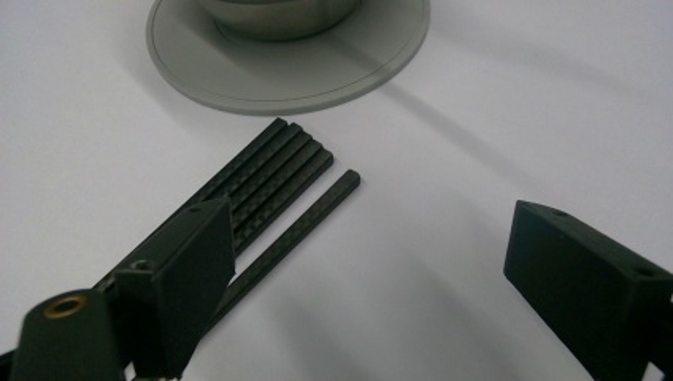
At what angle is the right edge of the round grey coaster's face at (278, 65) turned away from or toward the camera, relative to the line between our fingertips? 3 degrees toward.
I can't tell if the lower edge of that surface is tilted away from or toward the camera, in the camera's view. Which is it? Toward.
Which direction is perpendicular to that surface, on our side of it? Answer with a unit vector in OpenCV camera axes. x=-0.04, y=-0.47, z=-0.88
